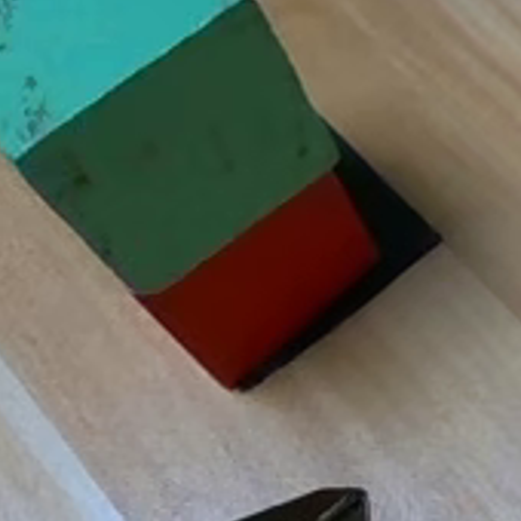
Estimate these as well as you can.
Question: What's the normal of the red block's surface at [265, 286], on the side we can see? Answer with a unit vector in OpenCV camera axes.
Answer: [0.56, 0.58, -0.60]

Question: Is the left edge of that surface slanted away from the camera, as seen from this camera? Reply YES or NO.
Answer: NO

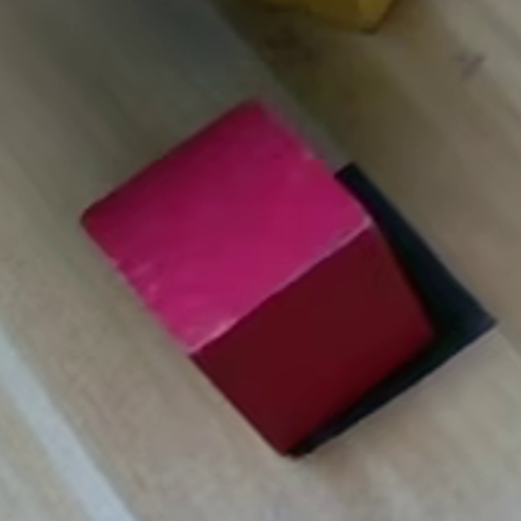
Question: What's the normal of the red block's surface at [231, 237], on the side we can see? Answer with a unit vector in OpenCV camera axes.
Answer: [-0.38, -0.55, -0.75]

